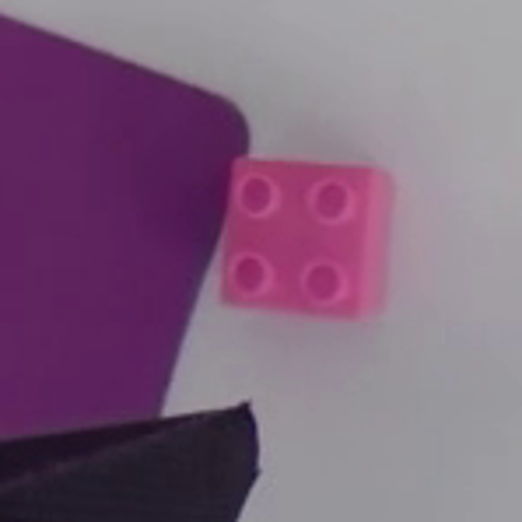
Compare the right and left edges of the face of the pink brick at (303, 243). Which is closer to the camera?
right
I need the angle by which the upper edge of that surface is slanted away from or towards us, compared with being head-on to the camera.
away by 4°
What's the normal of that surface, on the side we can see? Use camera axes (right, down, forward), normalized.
[-0.34, -0.04, -0.94]
